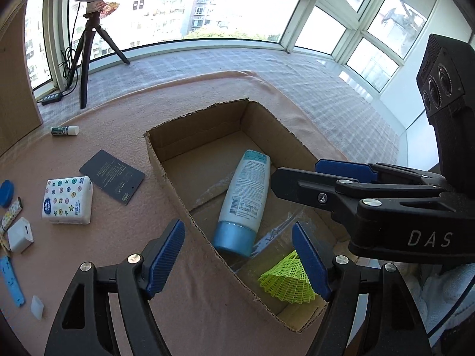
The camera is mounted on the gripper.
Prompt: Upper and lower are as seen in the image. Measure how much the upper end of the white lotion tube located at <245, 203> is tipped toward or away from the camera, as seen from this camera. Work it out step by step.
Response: Ends: upper <259, 152>; lower <231, 253>
Axis, lower to upper (right, down, forward): (0.25, -0.75, 0.61)
Result: 34° away from the camera

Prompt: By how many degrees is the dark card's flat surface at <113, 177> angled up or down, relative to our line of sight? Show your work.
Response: Normal (right, down, forward): (0.26, -0.50, -0.82)
Result: 32° up

